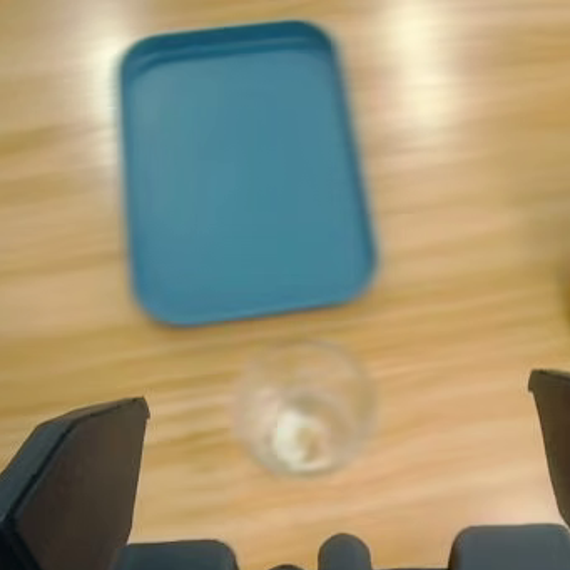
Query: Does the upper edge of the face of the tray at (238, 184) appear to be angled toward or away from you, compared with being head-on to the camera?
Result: Away.
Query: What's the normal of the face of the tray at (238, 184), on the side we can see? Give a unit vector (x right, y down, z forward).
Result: [-0.08, -0.47, -0.88]
